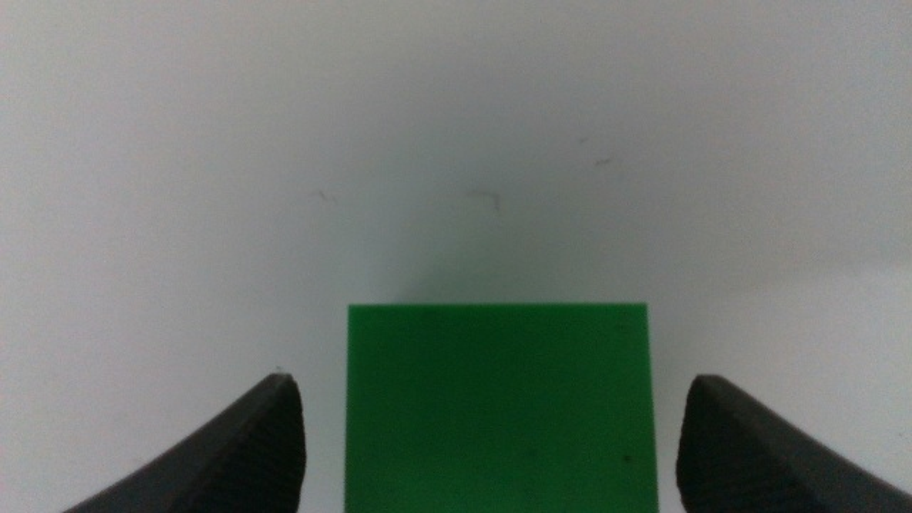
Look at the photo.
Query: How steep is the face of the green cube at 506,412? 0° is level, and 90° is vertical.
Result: 3 degrees
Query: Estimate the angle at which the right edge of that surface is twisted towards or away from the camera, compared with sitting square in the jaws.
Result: 1 degree away
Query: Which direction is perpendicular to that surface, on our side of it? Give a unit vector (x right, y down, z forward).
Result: (0.02, -0.13, -0.99)
